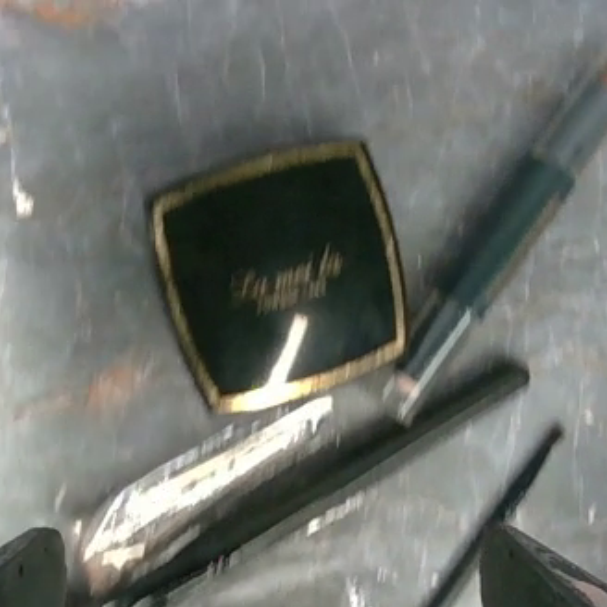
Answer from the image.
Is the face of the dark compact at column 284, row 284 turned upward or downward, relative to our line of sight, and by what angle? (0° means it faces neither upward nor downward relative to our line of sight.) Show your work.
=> Normal (right, down, forward): (0.23, 0.11, -0.97)
Result: Down by 5°.
